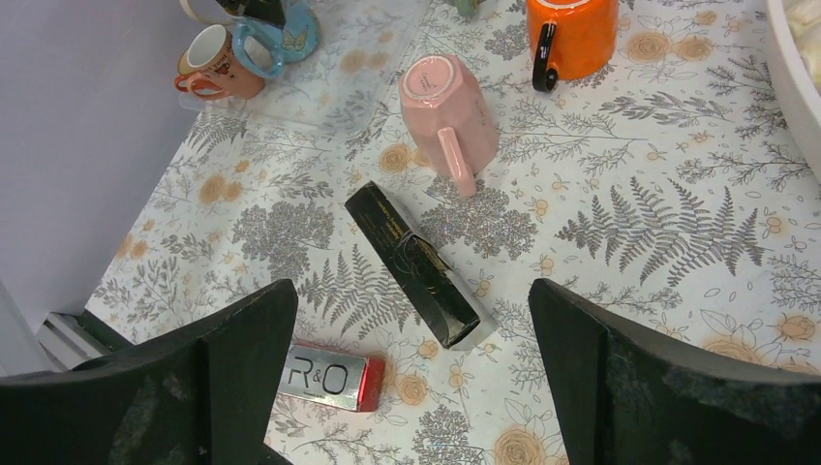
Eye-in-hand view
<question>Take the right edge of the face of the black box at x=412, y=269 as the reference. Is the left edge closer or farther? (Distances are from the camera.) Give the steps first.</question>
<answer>Normal (right, down, forward): [-0.38, -0.34, -0.86]
Result: Farther.</answer>
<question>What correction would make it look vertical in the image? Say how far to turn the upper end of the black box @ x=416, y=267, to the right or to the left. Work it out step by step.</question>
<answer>Ends: upper x=359, y=189; lower x=474, y=346
Result: Turn it right by 36°.</answer>
